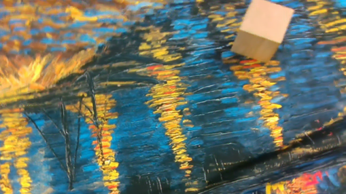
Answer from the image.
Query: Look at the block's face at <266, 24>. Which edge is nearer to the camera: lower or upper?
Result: Lower.
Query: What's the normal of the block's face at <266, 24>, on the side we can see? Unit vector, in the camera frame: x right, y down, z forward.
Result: [0.01, -0.36, -0.93]
